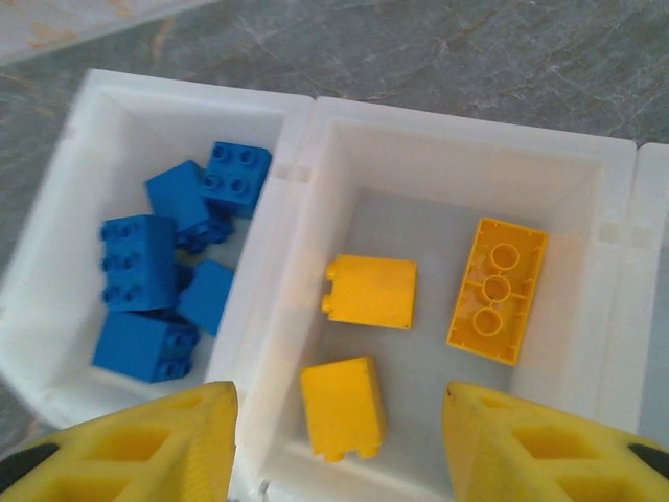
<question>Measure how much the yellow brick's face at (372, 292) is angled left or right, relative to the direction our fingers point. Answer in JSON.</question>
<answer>{"direction": "left", "degrees": 15}</answer>
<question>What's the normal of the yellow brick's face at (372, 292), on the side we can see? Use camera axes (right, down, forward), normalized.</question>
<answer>x=-0.21, y=-0.21, z=-0.95</answer>
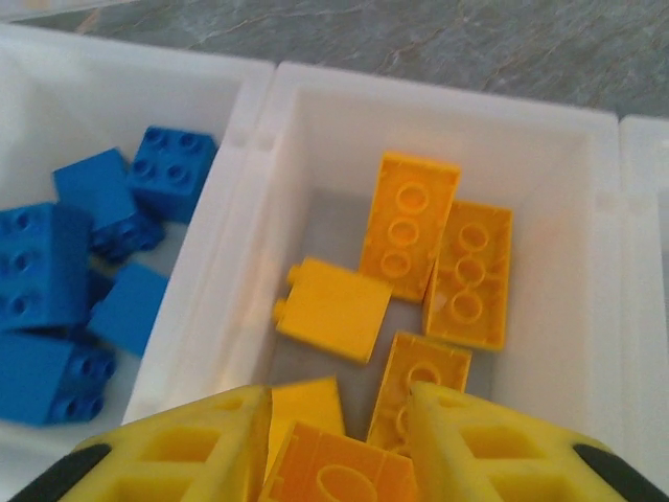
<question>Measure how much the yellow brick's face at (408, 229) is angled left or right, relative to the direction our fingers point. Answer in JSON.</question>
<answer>{"direction": "left", "degrees": 10}</answer>
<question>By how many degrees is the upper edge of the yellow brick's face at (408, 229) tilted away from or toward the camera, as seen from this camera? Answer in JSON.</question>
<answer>{"direction": "toward", "degrees": 23}</answer>
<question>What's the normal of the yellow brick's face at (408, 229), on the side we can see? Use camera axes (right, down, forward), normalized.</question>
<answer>x=-0.18, y=0.44, z=-0.88</answer>
